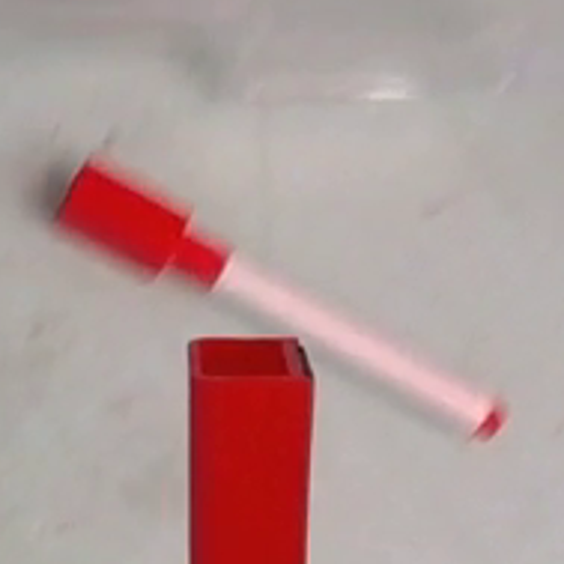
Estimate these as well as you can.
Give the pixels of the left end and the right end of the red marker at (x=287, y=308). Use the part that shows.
(x=68, y=189) and (x=502, y=424)

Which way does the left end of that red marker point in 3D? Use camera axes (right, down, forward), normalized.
x=-0.85, y=-0.46, z=-0.26

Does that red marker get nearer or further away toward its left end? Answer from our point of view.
Nearer

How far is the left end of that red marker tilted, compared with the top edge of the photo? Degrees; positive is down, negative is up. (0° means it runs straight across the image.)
-28

